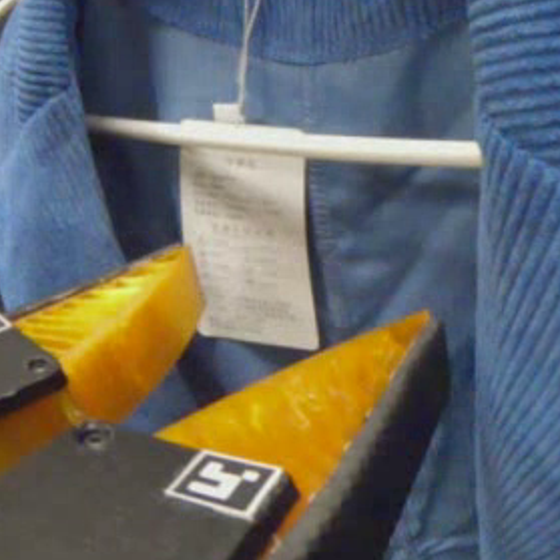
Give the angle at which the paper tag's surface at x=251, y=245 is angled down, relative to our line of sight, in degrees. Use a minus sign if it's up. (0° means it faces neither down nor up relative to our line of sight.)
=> 21
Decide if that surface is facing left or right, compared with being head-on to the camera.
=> Left
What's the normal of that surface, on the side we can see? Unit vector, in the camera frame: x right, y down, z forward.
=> x=-0.41, y=0.37, z=-0.83
